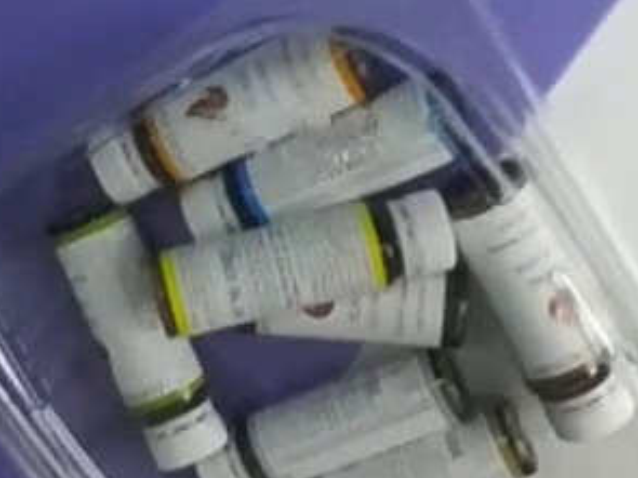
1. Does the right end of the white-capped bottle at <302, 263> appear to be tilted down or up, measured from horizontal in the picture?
Up.
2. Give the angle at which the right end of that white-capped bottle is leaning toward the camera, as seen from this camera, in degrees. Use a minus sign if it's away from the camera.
0
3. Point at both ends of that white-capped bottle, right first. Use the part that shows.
<451, 223> and <158, 301>
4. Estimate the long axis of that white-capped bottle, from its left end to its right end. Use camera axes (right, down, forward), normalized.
x=0.96, y=-0.26, z=0.02
